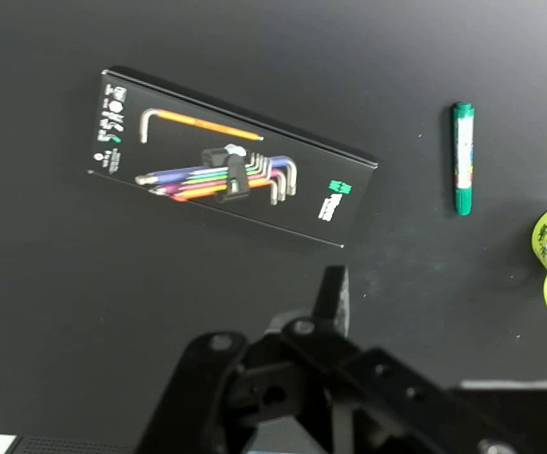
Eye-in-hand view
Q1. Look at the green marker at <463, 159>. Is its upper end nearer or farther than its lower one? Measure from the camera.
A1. nearer

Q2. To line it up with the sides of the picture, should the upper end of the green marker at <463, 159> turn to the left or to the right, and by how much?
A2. 0°

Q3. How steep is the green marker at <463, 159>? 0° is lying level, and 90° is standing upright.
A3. 2°

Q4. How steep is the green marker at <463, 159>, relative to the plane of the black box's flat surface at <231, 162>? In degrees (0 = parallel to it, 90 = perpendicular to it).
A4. 2°

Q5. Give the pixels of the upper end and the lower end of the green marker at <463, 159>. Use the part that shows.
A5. <463, 102> and <463, 215>

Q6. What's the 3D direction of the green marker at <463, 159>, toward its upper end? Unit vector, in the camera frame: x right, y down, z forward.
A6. x=-0.19, y=-0.87, z=-0.45

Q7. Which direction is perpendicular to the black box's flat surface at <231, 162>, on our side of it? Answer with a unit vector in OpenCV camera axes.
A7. x=-0.09, y=0.44, z=-0.90

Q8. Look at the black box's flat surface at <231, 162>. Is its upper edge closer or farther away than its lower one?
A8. closer

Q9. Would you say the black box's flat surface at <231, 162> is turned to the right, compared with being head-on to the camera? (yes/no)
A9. no

